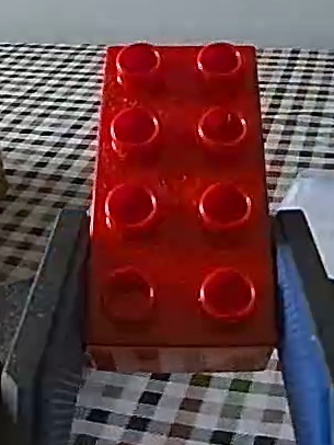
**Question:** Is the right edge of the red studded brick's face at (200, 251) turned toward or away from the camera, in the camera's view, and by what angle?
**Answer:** Toward the camera by 1 degree.

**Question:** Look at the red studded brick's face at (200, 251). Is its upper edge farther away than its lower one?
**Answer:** Yep.

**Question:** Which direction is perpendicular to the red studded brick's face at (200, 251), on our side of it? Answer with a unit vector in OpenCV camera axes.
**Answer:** [-0.06, -0.40, -0.91]

